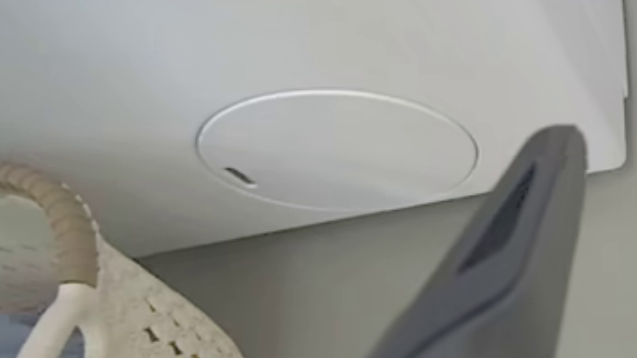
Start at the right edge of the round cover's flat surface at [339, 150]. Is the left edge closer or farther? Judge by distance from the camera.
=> farther
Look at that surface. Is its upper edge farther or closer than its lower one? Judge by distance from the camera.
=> closer
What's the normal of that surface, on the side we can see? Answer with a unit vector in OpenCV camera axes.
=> [-0.10, 0.90, -0.41]
